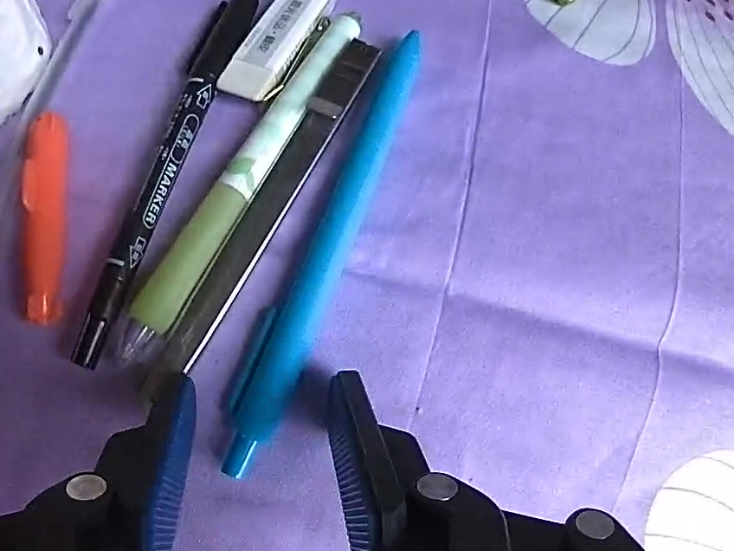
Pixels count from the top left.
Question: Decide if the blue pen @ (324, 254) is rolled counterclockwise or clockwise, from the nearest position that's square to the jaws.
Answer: clockwise

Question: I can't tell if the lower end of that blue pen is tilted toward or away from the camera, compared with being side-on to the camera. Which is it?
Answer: toward the camera

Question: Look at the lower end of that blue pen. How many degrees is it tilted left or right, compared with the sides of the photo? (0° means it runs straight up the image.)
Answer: left by 24°

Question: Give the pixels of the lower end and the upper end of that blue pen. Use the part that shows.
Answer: (222, 472) and (419, 33)

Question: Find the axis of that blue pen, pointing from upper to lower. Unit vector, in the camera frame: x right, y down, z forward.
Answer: [-0.37, 0.88, -0.29]

